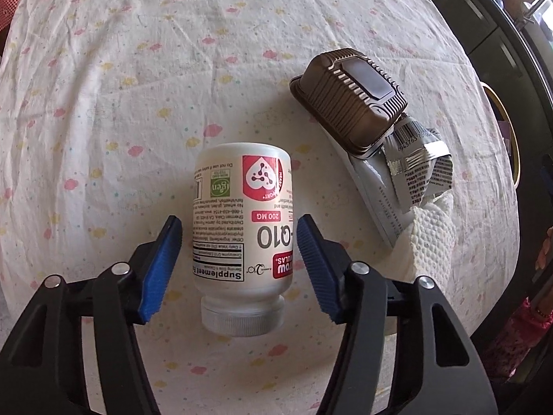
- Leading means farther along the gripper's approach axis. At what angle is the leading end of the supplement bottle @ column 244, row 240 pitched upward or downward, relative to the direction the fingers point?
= 63 deg up
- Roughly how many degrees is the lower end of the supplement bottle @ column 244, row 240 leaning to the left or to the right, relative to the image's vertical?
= 1 deg right
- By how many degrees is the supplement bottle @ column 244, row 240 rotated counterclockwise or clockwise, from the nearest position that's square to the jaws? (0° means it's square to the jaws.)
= 1 deg CCW
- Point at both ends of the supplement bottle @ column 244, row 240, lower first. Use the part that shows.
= column 245, row 337 and column 242, row 142
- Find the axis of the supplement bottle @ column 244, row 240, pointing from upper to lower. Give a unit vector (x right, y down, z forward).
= (0.03, 1.00, -0.01)
